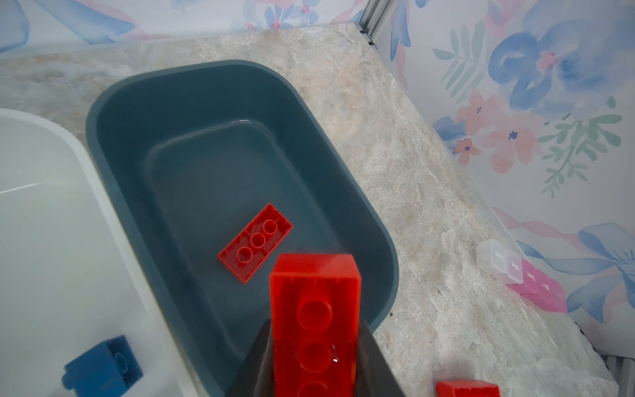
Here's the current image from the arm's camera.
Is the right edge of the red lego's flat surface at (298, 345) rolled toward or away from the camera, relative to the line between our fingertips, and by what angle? 2 degrees toward
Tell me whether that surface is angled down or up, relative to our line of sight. Down
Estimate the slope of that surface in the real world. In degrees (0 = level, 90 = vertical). 37 degrees
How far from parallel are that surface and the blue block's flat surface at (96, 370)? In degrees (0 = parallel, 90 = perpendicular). 35 degrees
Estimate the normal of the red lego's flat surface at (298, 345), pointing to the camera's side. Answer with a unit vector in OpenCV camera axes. (-0.01, 0.11, -0.99)
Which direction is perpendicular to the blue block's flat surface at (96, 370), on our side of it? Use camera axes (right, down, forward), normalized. (0.35, -0.36, -0.86)
